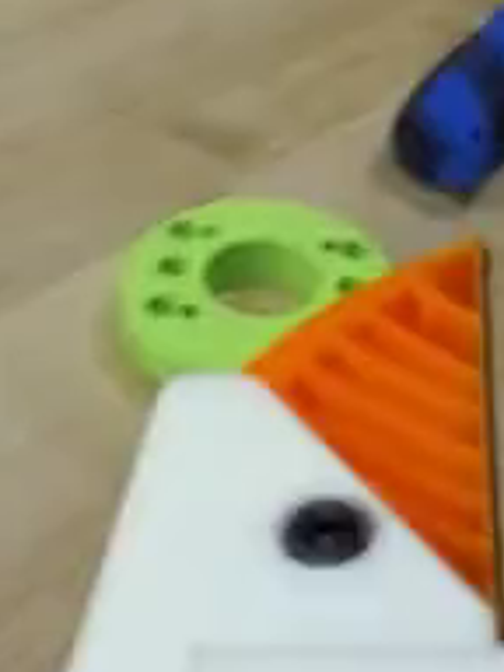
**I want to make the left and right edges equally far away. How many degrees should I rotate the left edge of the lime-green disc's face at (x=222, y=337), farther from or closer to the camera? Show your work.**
Normal (right, down, forward): [0.04, -0.72, -0.70]
Result: Turn it 2° farther from the camera.

